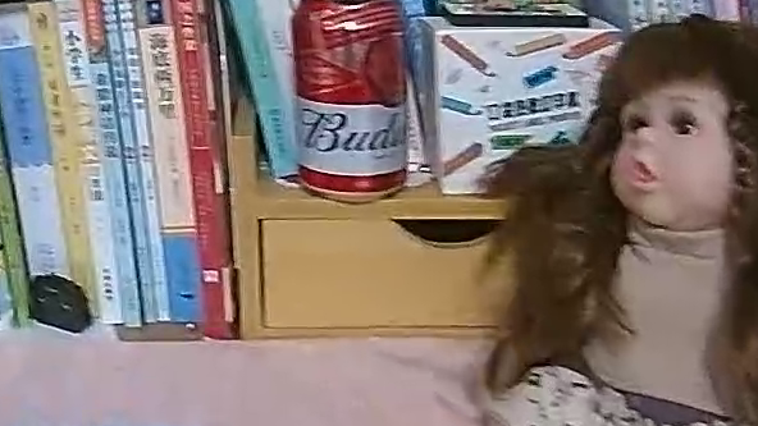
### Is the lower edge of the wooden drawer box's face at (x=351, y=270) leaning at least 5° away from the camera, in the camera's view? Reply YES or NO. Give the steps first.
Normal (right, down, forward): (0.10, 0.29, -0.95)
Result: YES

